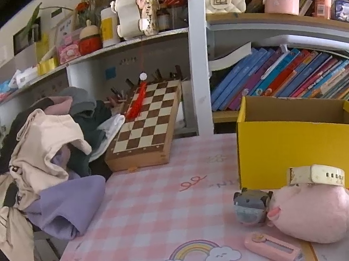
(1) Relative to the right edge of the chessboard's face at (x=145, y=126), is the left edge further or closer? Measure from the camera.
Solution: further
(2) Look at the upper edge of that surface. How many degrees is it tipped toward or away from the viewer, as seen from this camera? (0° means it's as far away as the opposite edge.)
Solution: away from the viewer by 49°
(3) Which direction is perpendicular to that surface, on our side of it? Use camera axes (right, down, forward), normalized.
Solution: (-0.23, -0.71, -0.66)
